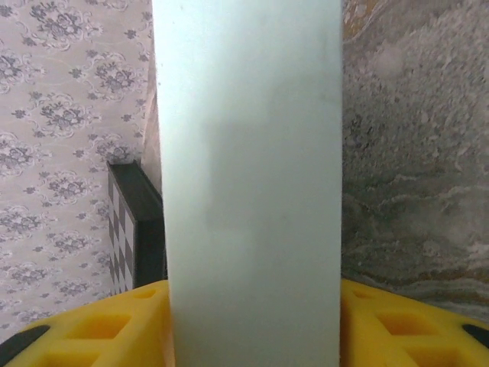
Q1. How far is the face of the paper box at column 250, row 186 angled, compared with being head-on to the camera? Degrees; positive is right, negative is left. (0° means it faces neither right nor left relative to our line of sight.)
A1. -2

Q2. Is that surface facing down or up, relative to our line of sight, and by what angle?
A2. 7° down

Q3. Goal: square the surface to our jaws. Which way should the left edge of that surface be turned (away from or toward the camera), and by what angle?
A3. Turn it 1° toward the camera

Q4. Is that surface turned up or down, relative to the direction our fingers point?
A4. Up

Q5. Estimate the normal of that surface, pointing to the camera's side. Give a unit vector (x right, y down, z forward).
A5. (-0.05, 0.12, -0.99)

